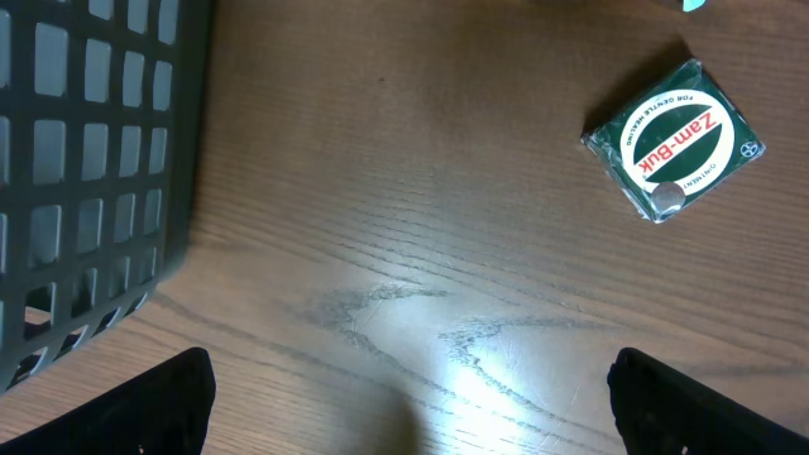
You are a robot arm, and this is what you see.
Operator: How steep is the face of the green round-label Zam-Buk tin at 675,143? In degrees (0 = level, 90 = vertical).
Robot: 1 degree
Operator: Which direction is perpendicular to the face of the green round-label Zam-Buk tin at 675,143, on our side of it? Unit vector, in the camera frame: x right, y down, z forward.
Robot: [-0.16, 0.17, -0.97]
